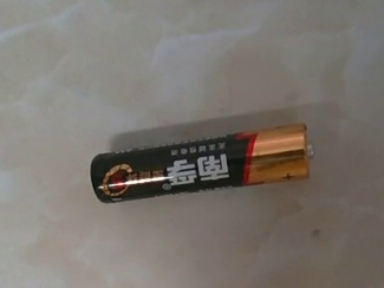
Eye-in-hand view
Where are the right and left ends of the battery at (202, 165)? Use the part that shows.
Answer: (312, 149) and (92, 182)
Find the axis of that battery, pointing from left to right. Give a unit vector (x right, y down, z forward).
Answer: x=0.96, y=-0.16, z=-0.22
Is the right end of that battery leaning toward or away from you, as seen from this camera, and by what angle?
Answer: Toward by 12 deg
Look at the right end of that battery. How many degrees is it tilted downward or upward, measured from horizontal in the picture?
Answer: Up by 8 deg
